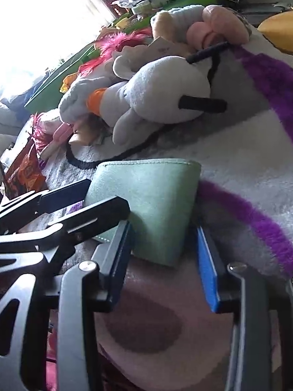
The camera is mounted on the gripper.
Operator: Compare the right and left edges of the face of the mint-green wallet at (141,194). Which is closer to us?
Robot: right
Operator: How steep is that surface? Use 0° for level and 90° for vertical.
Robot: 6°
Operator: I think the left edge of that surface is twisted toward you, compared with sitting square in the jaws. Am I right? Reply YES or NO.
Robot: NO
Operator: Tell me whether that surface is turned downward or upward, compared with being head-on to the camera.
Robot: up
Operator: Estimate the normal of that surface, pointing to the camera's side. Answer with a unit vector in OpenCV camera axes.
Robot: (-0.58, -0.36, -0.73)
